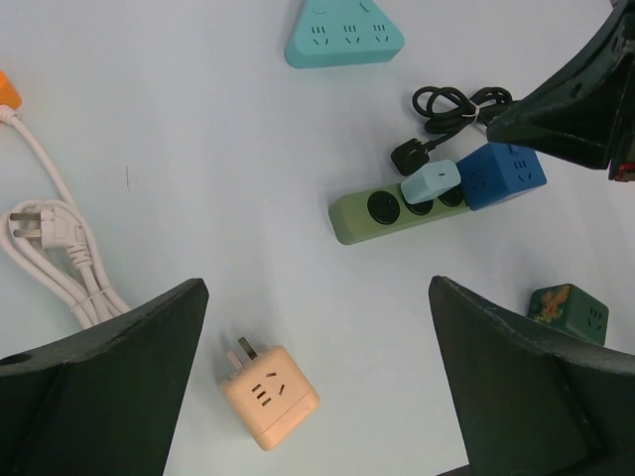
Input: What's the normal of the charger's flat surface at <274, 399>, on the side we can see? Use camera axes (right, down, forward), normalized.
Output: [0.31, -0.36, -0.88]
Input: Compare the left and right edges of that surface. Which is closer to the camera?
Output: the left edge
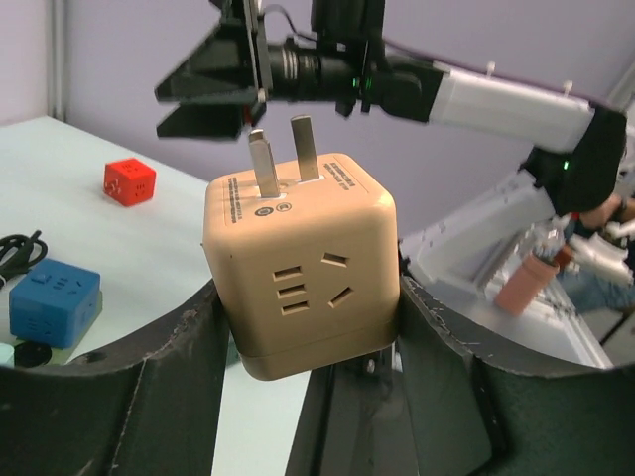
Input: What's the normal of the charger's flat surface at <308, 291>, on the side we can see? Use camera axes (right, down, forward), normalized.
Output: [0.22, 0.44, -0.87]
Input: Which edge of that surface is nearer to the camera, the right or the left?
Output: the left edge
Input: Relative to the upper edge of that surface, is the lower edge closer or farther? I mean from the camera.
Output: farther
